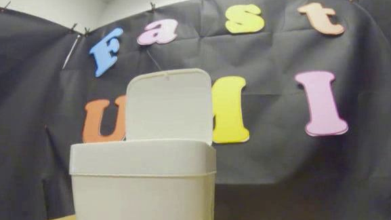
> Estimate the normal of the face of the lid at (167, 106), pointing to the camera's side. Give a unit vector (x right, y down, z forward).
(-0.18, -0.21, -0.96)
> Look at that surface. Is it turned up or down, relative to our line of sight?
up
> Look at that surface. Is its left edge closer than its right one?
no
